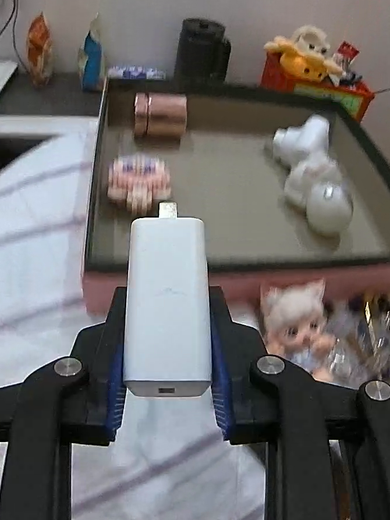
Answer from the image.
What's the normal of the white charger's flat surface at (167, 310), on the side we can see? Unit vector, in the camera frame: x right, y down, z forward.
[0.07, -0.49, -0.87]
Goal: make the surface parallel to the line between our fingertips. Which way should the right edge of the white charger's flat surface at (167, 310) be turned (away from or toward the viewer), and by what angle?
turn it 1 deg away from the viewer
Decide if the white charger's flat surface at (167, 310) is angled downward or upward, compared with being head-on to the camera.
up
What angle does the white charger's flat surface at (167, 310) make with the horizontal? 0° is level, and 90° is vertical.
8 deg
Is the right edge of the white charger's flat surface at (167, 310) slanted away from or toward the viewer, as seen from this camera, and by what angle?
1 deg away
